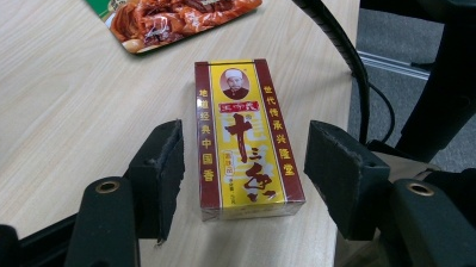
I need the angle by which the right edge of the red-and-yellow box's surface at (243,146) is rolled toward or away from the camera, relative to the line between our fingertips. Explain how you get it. Normal (right, down, forward): x=0.06, y=-0.56, z=-0.83
Line between the fingertips: x=1.00, y=0.00, z=0.06
Result: Away from the camera by 1°.
